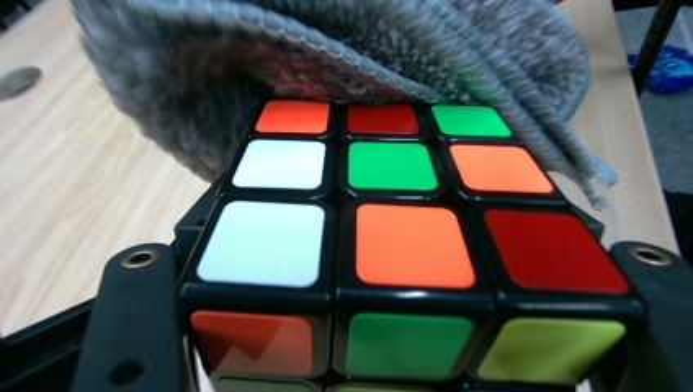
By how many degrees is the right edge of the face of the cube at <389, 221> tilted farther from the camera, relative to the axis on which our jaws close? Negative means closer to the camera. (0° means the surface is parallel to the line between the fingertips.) 1
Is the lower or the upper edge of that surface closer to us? lower
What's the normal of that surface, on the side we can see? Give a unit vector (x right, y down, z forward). x=0.01, y=-0.72, z=-0.69
